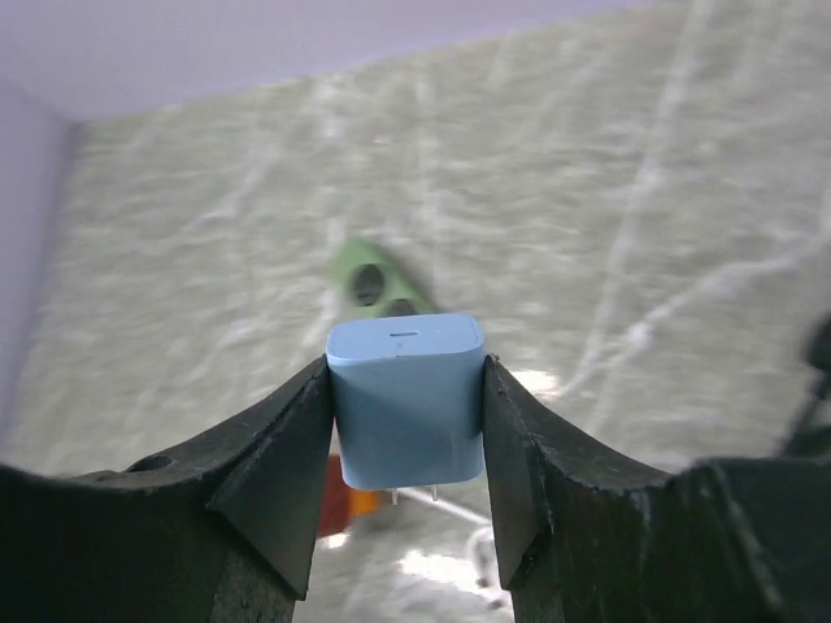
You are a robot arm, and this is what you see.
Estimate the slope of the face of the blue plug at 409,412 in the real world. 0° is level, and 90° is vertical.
41 degrees

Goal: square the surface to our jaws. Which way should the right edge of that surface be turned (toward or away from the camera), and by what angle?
turn it toward the camera by 3 degrees

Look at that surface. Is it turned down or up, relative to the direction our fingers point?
up

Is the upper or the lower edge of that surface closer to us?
the upper edge

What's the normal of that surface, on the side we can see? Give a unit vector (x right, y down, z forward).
x=0.02, y=0.34, z=-0.94

